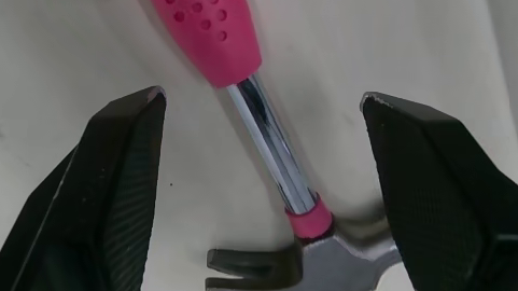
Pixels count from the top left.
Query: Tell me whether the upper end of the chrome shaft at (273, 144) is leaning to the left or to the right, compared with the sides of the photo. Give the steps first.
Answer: Ends: upper (242, 80); lower (306, 212)
Result: left
